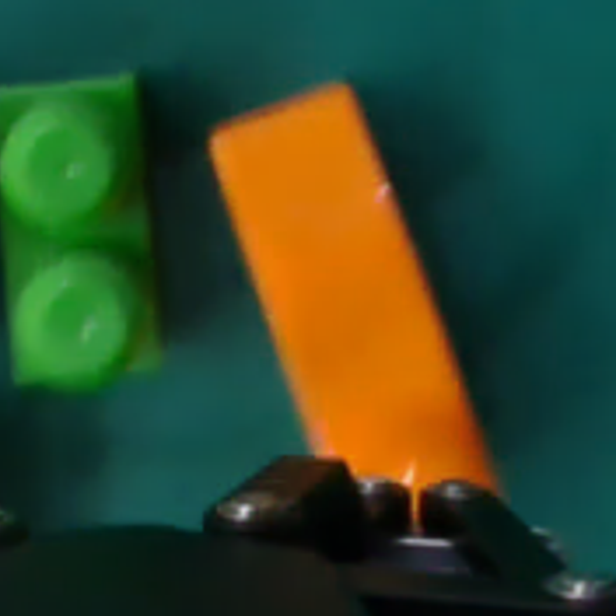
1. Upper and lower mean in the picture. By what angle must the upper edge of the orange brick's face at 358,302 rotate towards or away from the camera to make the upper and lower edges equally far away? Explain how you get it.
Normal (right, down, forward): x=-0.01, y=-0.05, z=-1.00
Result: Turn it towards the camera by 3°.
